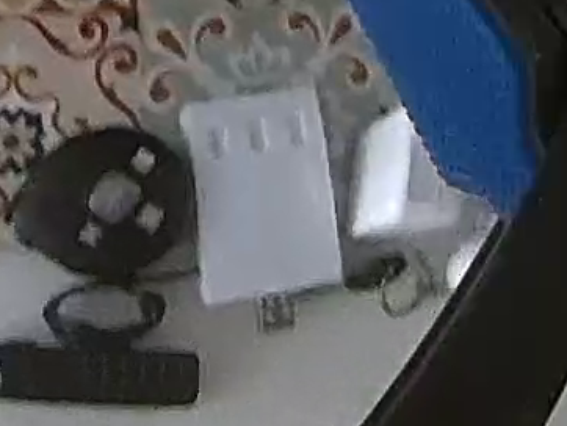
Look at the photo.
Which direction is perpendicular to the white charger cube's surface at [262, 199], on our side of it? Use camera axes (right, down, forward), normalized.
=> (0.31, -0.11, -0.94)
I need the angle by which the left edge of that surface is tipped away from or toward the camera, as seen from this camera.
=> 17° toward the camera
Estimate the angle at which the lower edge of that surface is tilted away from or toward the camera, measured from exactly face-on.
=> 7° toward the camera
